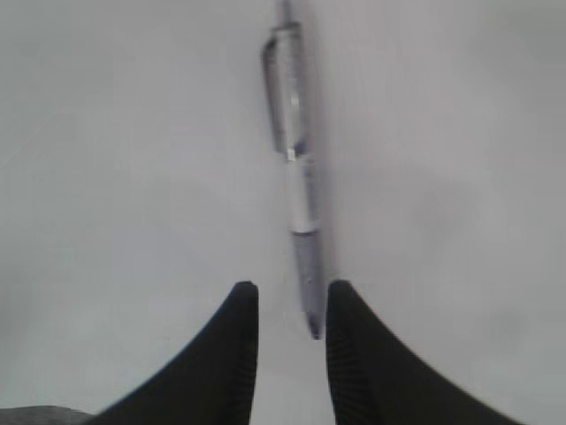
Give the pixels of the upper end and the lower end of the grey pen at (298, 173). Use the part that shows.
(277, 1) and (318, 338)
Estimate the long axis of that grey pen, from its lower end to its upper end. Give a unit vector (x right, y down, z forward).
x=-0.13, y=-0.96, z=-0.25
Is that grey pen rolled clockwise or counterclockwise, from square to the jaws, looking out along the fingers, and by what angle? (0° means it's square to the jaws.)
Counterclockwise by 8 degrees
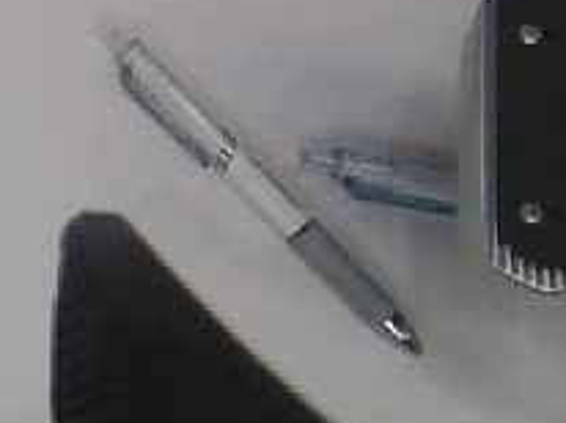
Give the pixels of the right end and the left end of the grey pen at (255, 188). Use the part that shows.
(423, 351) and (104, 41)
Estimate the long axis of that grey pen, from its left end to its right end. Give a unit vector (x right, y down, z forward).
x=0.70, y=0.70, z=0.14
